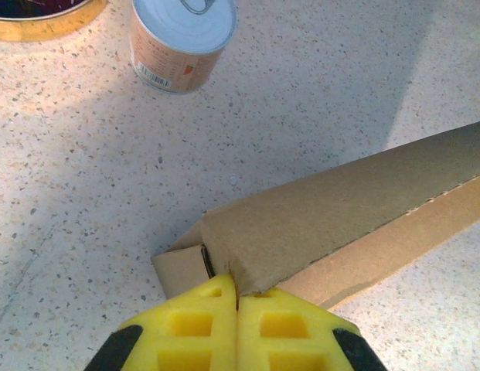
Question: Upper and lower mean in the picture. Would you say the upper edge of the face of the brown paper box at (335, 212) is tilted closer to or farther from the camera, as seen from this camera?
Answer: farther

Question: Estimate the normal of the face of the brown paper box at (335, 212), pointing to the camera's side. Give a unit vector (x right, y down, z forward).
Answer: (-0.02, -0.88, -0.47)

